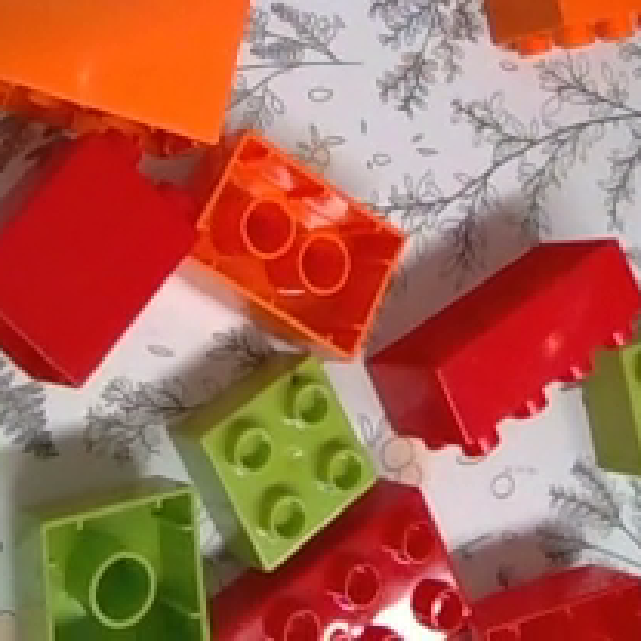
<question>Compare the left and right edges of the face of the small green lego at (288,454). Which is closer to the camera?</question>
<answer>Left</answer>
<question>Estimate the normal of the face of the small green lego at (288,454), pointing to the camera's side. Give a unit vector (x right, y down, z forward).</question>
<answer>x=0.45, y=0.01, z=-0.89</answer>
